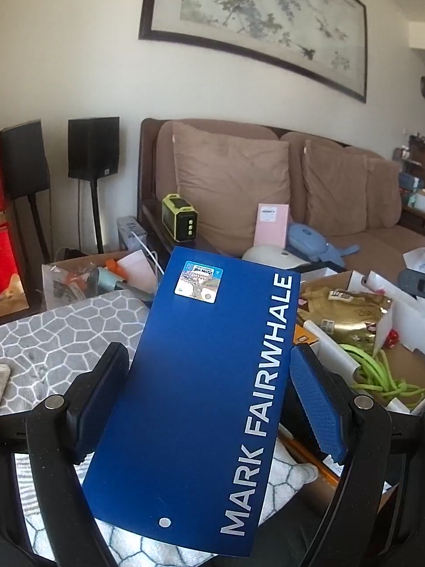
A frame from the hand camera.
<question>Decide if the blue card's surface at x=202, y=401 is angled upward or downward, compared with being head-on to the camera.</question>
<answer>Up</answer>
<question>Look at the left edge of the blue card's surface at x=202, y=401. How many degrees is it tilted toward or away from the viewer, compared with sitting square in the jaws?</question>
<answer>Toward by 3°</answer>
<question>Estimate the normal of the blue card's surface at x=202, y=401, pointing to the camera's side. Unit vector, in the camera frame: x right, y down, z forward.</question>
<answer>x=0.08, y=-0.58, z=-0.81</answer>
